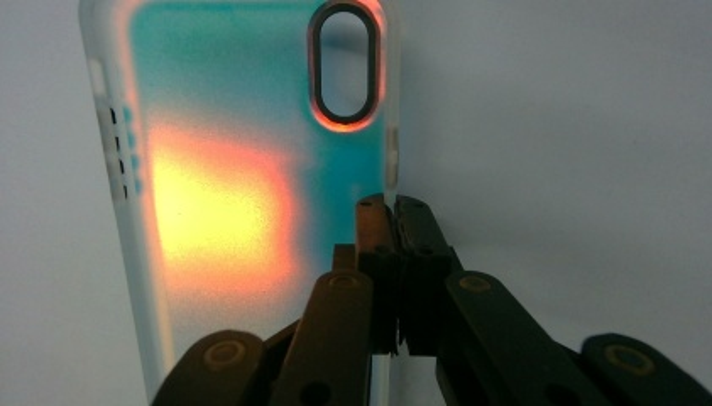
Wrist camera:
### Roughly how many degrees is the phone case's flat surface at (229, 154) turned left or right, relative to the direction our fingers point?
7° left

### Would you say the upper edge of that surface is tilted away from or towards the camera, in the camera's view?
towards

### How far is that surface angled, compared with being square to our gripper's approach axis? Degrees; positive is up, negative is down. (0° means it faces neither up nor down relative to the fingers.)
4

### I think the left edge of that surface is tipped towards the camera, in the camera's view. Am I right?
no

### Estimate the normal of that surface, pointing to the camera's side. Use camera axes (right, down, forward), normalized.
x=-0.12, y=0.25, z=-0.96

